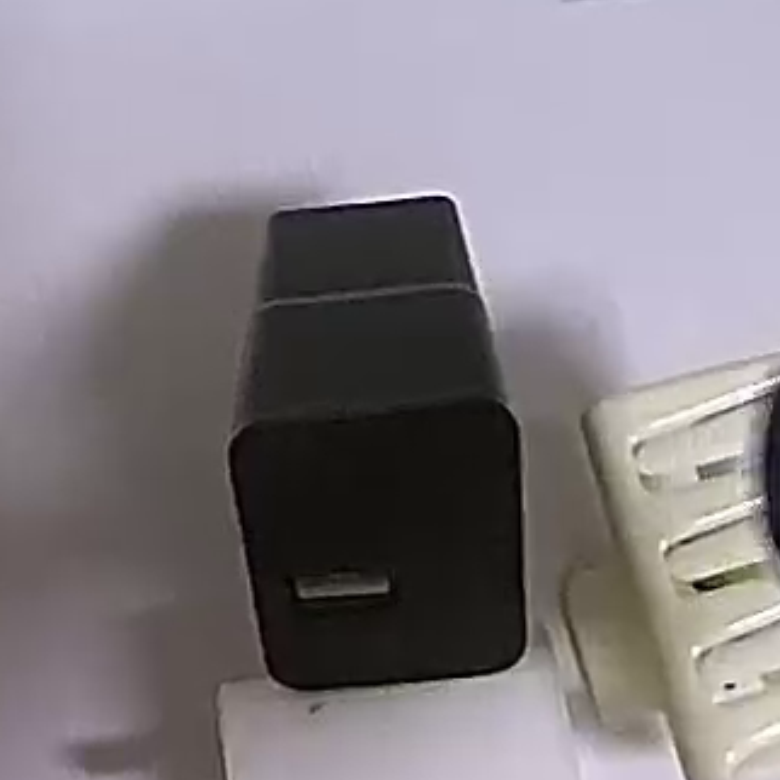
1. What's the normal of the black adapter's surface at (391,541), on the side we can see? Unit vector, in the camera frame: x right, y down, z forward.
x=0.07, y=0.55, z=-0.84
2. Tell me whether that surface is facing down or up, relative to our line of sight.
Down.
